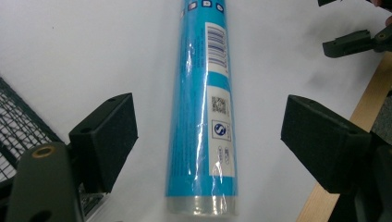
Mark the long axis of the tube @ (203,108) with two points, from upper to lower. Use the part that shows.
(205,0) and (201,216)
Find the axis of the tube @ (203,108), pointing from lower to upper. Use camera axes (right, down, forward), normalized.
(0.03, -0.92, 0.39)
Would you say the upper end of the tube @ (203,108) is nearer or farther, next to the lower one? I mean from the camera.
Farther.
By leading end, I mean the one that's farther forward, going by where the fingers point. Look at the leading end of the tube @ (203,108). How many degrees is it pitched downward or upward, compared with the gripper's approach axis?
Up by 49 deg.
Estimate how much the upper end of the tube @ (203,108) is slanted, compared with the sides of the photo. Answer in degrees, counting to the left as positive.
-1
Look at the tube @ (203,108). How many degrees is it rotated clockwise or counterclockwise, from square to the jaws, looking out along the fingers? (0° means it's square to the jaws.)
CW by 2 deg.
